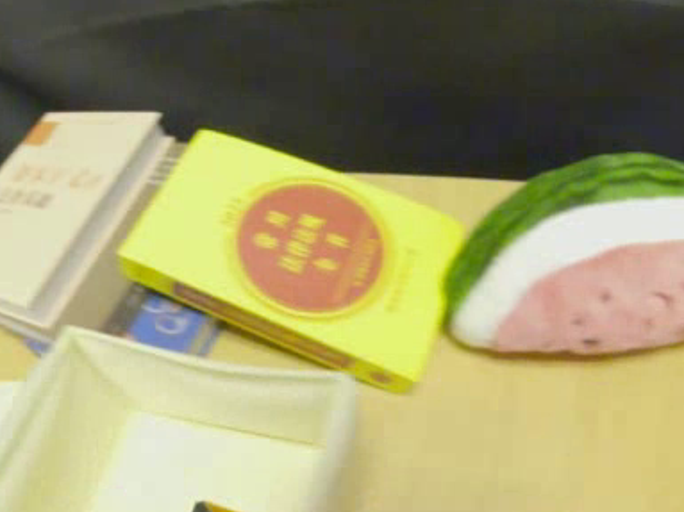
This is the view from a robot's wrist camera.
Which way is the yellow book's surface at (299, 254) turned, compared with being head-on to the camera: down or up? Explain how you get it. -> Normal (right, down, forward): x=0.21, y=-0.46, z=-0.86
Result: up
